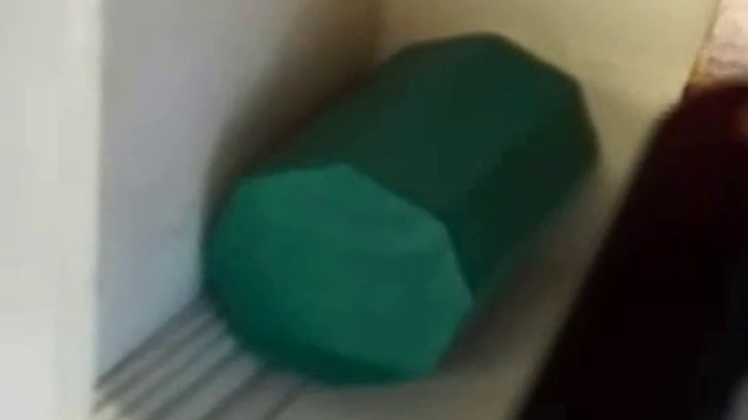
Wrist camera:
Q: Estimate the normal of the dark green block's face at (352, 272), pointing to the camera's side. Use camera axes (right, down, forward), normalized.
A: x=-0.49, y=0.49, z=-0.73
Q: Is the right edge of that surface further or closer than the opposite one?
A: closer
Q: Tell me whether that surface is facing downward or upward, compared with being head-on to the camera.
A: down
